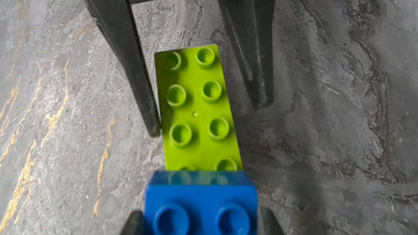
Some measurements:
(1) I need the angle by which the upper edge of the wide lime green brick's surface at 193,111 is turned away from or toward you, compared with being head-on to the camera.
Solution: away by 15°
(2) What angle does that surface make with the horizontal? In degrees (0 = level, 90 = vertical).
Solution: 2°
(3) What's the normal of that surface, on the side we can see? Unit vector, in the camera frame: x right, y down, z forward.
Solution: (0.01, -0.25, -0.97)
